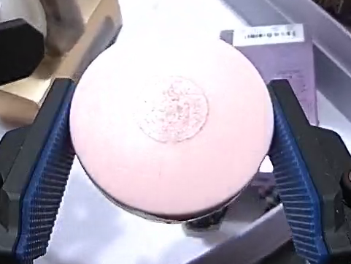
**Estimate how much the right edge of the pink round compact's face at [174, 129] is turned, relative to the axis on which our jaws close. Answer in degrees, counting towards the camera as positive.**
0

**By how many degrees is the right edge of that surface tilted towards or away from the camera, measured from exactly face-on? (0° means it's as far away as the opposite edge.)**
0 degrees.

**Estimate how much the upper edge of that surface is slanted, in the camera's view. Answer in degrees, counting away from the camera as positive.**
19

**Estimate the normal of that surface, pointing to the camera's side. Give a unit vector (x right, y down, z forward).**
[0.01, -0.33, -0.95]

